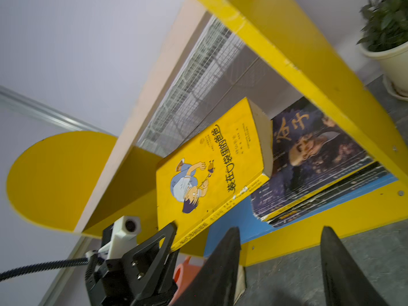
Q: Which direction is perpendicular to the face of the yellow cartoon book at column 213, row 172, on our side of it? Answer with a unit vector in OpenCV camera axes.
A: [-0.76, -0.32, -0.56]
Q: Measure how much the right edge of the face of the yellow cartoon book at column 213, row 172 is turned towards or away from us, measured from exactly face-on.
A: 50° towards us
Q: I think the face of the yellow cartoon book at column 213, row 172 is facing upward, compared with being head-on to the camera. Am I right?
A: yes
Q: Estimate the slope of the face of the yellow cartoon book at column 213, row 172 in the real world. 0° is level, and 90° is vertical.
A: 20°
